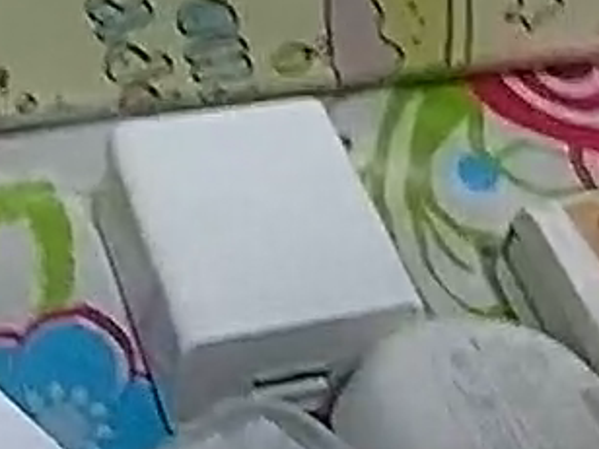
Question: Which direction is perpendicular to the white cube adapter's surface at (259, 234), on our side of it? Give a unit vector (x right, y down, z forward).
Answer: x=0.16, y=-0.64, z=-0.75

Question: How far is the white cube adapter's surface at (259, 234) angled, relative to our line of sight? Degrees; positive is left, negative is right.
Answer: -10

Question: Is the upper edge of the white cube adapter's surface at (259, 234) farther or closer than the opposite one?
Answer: Farther.

